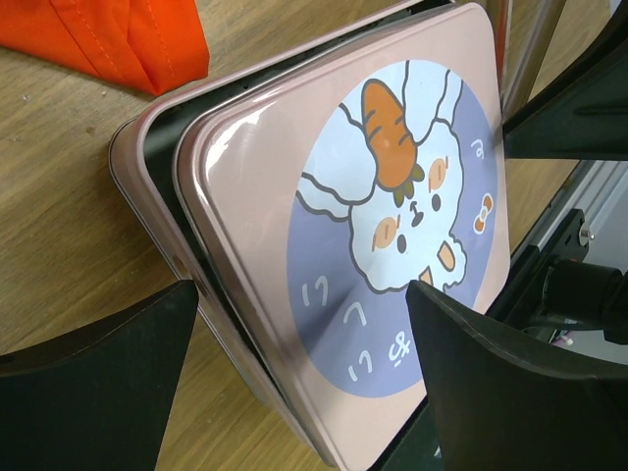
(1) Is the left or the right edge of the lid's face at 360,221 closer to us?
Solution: The left edge.
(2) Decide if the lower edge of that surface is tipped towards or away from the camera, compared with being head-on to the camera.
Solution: Away.
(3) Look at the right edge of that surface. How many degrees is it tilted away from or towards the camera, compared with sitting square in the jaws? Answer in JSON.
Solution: {"direction": "away", "degrees": 39}
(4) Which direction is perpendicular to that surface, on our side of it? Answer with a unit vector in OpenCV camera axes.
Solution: x=0.62, y=0.14, z=-0.77
